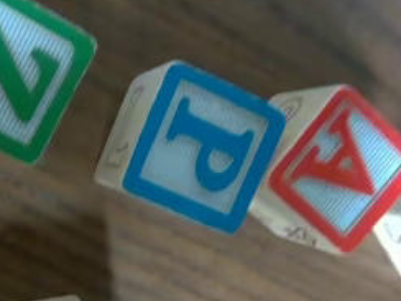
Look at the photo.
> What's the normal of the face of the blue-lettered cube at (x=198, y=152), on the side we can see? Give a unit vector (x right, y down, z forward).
x=0.37, y=0.01, z=-0.93
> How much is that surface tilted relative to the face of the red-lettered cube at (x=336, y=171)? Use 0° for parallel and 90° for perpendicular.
1 degree
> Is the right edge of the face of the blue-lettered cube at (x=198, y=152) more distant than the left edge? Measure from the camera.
yes
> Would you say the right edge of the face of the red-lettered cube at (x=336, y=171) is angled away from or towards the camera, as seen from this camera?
away
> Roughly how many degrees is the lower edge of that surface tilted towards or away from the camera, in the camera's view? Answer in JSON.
{"direction": "away", "degrees": 4}
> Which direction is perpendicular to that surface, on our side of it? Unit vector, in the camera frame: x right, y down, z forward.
x=0.37, y=0.01, z=-0.93
